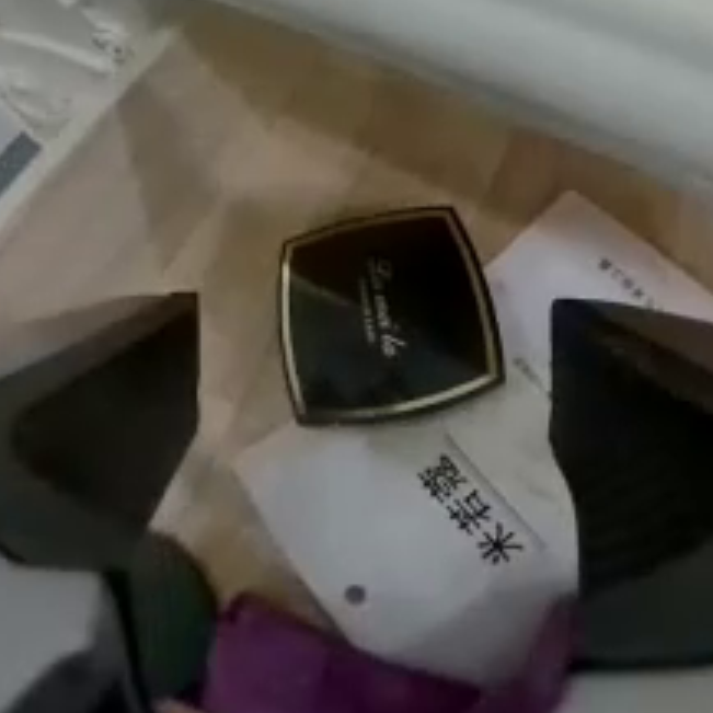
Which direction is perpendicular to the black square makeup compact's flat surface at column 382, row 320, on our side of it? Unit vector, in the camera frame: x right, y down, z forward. [-0.11, -0.06, -0.99]
